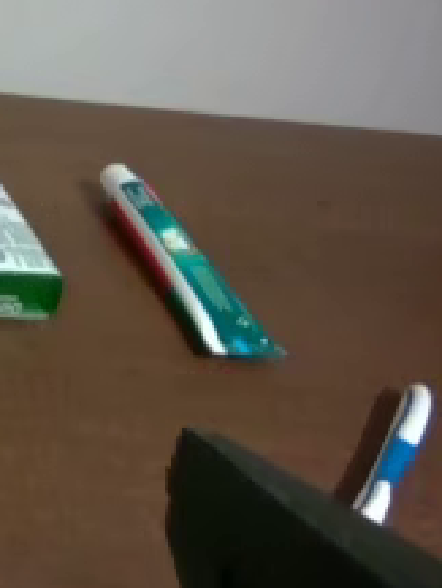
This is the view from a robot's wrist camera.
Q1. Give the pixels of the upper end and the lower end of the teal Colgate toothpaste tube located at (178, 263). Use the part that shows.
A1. (110, 166) and (253, 370)

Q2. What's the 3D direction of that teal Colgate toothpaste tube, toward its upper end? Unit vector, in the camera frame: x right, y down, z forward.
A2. (-0.41, -0.67, 0.62)

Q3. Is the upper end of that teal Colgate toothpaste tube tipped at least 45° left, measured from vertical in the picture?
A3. no

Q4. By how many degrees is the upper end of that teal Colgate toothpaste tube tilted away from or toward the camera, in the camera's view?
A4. away from the camera by 42°

